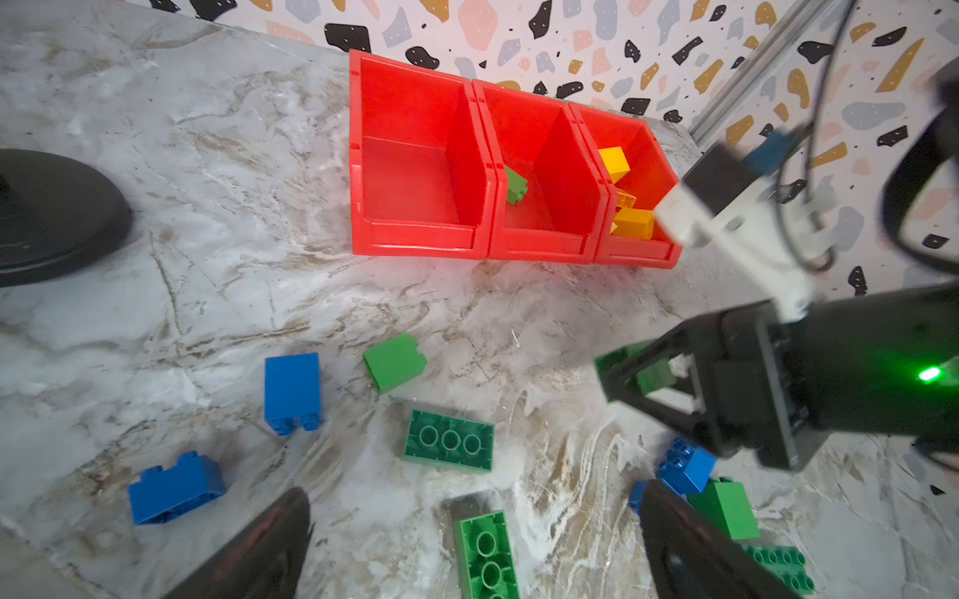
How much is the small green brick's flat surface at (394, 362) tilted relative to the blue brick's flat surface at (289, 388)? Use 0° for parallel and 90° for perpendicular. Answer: 0 degrees
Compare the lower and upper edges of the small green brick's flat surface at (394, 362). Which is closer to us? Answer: the lower edge
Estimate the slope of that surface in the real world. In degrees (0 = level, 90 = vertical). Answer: 0 degrees
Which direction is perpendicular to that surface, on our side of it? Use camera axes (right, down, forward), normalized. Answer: [0.31, -0.50, -0.81]
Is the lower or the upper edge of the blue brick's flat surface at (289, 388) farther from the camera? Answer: the upper edge
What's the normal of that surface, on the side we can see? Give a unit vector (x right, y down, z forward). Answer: [0.31, -0.50, -0.81]
